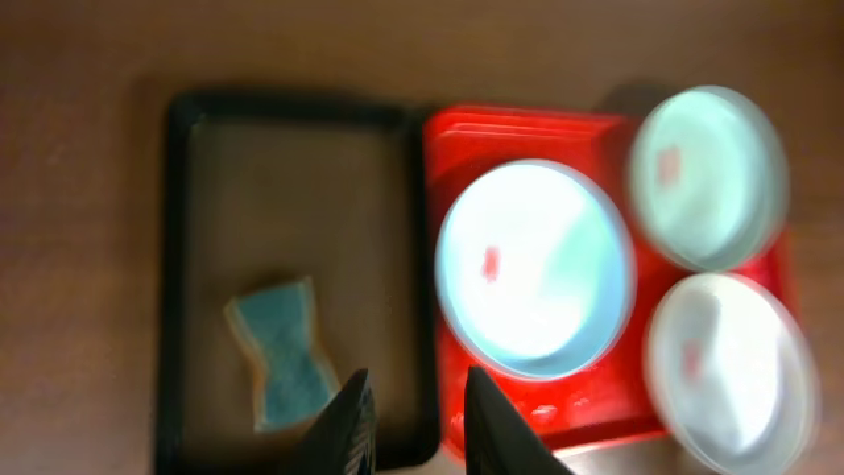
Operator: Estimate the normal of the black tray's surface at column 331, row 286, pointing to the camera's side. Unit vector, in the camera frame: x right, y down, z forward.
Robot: (0.29, -0.17, -0.94)
